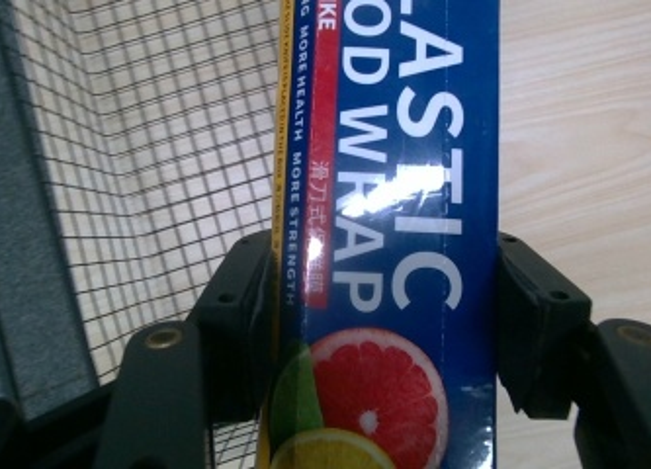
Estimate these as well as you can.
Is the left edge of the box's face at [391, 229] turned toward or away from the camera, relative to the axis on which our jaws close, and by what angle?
Toward by 4 degrees.
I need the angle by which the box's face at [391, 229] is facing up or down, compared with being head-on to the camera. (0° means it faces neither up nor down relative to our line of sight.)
Up by 8 degrees.
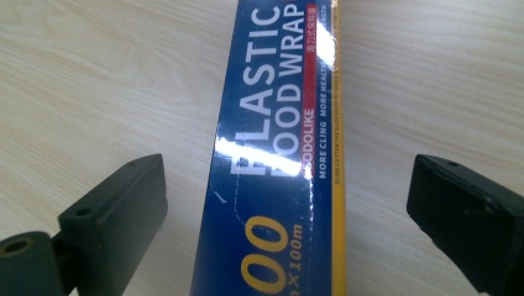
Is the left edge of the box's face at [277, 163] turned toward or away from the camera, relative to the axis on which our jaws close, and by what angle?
Away by 8 degrees.
